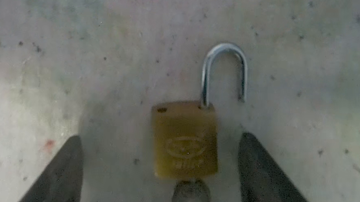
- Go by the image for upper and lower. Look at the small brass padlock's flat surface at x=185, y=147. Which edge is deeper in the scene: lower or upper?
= Lower.
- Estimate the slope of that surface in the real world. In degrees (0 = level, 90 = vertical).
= 2°.
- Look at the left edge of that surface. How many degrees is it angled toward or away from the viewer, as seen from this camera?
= 3° toward.
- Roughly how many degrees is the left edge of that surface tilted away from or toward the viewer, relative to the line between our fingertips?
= 3° away.
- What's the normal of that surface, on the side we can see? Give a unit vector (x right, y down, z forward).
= [0.03, 0.39, -0.92]
